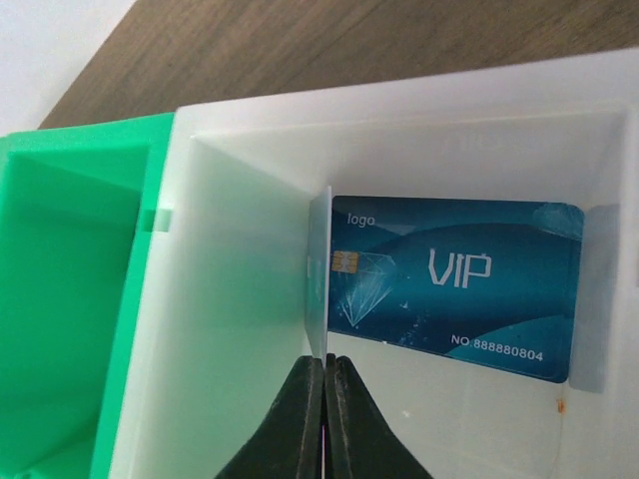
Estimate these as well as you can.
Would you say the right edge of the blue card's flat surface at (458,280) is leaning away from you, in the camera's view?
no
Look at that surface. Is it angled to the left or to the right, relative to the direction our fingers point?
to the left
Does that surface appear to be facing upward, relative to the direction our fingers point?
yes
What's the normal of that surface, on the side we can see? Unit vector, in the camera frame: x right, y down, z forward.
[-0.49, -0.12, -0.86]
